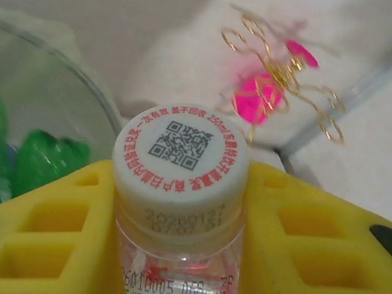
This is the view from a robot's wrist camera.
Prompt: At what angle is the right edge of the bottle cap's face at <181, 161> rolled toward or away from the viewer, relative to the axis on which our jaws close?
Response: 0°

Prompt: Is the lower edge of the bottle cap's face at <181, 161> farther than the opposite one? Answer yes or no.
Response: no

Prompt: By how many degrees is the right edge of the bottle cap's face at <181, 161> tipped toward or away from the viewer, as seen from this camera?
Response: 1° away

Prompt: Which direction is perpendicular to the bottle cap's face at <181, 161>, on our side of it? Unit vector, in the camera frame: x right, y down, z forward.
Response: [0.04, -0.71, -0.70]

